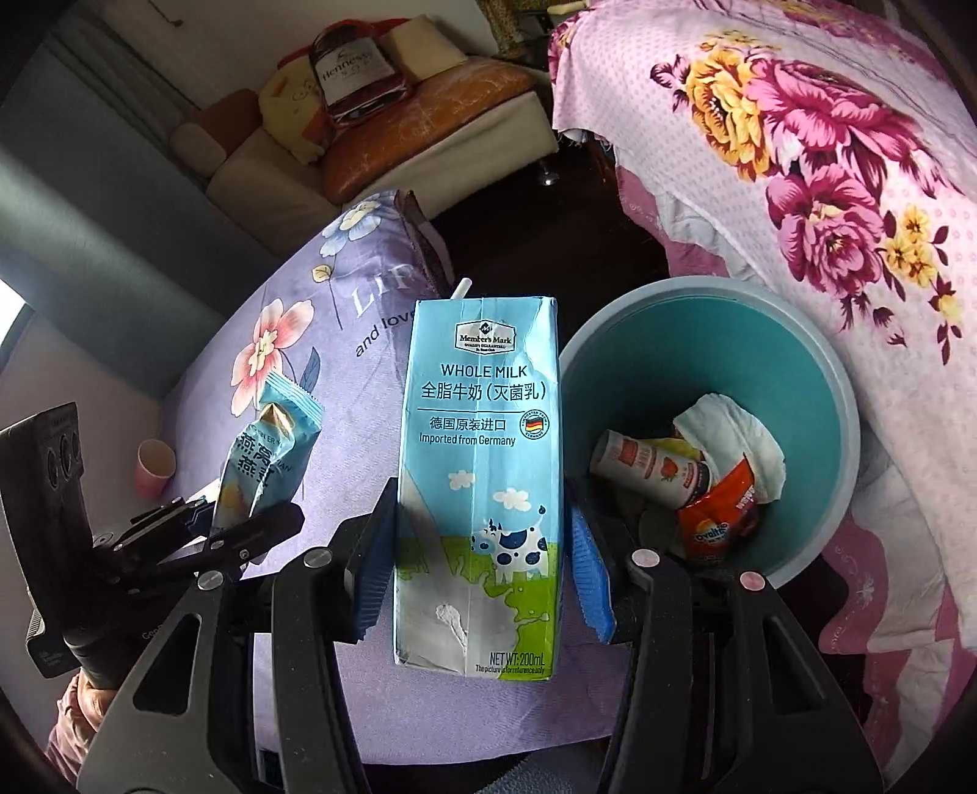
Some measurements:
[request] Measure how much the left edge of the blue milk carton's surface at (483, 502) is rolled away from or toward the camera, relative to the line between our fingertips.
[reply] away from the camera by 7 degrees
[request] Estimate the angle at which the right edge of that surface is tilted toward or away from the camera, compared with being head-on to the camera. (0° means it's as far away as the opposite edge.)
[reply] toward the camera by 6 degrees
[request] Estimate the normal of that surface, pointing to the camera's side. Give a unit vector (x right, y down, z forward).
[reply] (-0.10, -0.28, -0.96)
